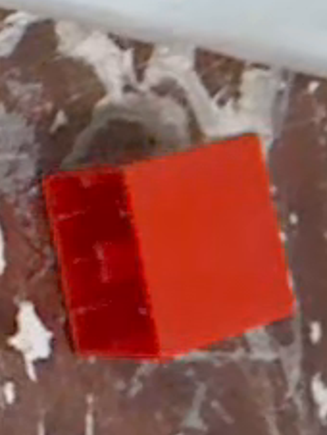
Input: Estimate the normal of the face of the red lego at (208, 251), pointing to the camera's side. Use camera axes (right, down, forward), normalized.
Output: [0.85, -0.07, -0.52]
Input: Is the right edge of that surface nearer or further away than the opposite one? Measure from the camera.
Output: Further away.
